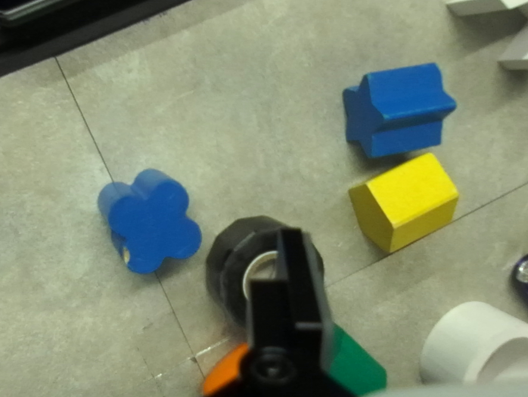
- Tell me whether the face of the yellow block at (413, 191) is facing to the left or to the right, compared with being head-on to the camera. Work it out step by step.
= Normal (right, down, forward): [0.09, -0.33, -0.94]
Result: To the right
